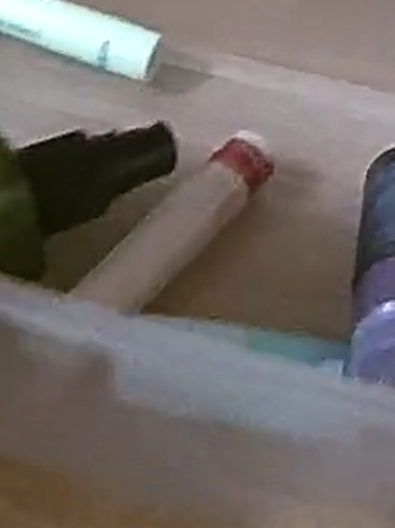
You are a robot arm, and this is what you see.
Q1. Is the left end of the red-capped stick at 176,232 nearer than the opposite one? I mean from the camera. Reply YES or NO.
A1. YES

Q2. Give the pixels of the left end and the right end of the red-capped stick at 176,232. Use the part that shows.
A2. 89,315 and 262,146

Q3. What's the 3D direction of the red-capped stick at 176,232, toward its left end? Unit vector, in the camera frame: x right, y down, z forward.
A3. [-0.62, 0.63, -0.47]

